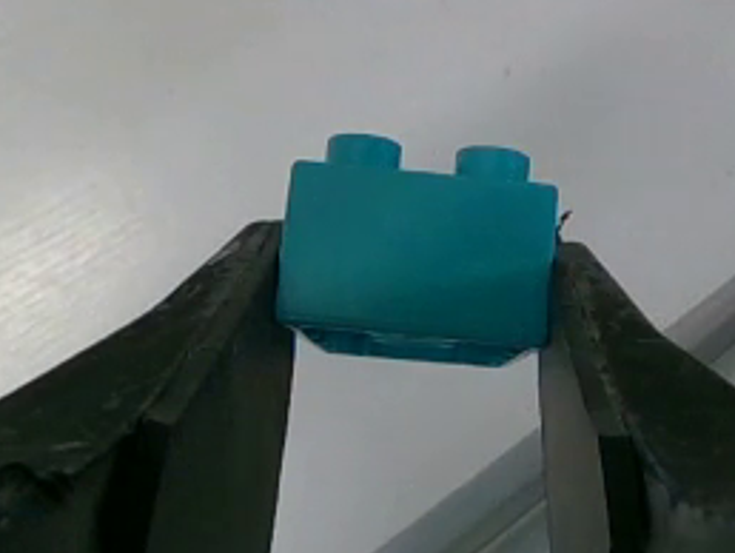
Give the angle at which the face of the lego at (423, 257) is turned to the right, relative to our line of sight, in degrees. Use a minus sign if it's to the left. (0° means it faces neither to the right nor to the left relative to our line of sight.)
-1
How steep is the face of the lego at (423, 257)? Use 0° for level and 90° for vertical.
15 degrees.
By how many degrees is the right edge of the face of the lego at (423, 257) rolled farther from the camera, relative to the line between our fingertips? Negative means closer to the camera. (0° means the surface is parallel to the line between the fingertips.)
1
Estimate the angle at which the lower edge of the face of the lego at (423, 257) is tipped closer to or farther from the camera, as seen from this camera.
4 degrees closer.
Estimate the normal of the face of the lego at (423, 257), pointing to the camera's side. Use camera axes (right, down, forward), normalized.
(-0.07, -0.05, -1.00)
